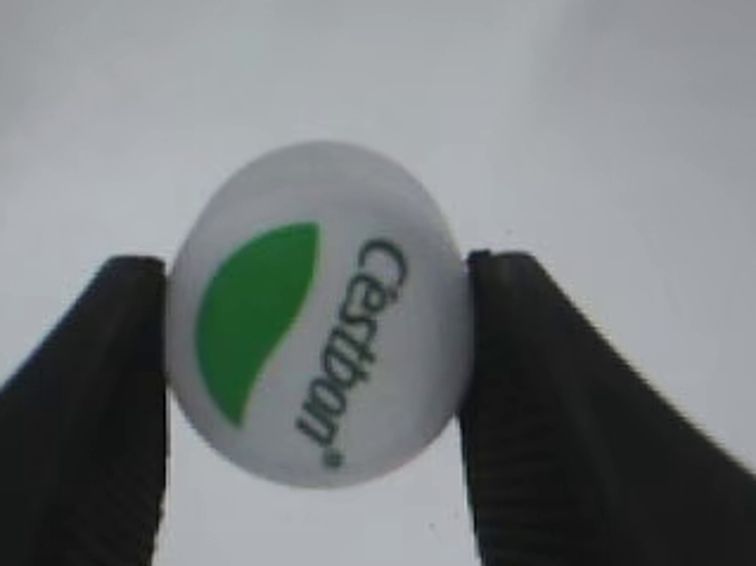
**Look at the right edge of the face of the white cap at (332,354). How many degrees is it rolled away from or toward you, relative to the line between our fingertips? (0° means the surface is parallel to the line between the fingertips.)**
2 degrees away

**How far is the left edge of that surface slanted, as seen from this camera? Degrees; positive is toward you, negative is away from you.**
4

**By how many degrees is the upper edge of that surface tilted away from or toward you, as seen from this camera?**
21 degrees toward

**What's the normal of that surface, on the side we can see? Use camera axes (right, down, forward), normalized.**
x=0.10, y=0.30, z=-0.95

